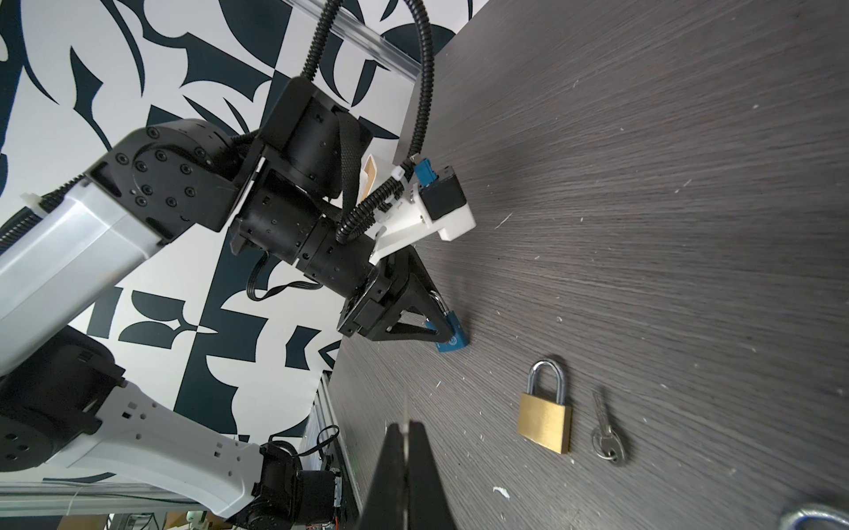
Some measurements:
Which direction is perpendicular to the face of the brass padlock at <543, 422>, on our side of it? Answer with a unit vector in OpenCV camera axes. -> (-0.83, -0.29, -0.47)
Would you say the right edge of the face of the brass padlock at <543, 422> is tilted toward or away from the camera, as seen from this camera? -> toward
